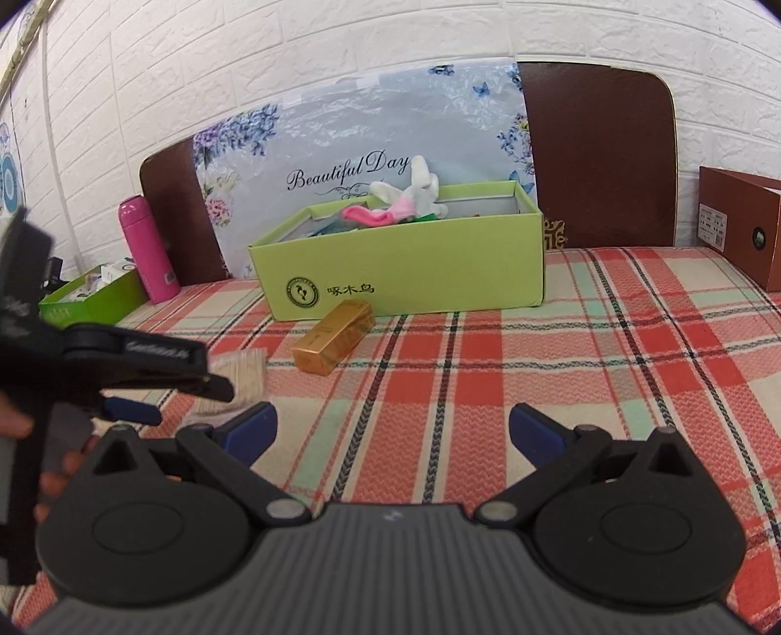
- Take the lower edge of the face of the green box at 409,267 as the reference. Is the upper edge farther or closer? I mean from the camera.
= Closer
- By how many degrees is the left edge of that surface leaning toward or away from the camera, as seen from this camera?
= 9 deg away from the camera
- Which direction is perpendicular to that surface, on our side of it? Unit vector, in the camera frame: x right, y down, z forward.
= [-0.18, 0.54, -0.82]
